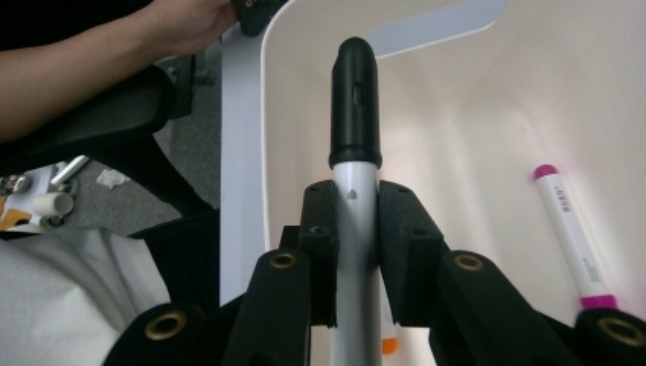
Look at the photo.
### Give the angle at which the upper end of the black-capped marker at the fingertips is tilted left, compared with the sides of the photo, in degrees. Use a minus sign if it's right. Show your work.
Ends: upper 355,37; lower 356,167
Result: 0

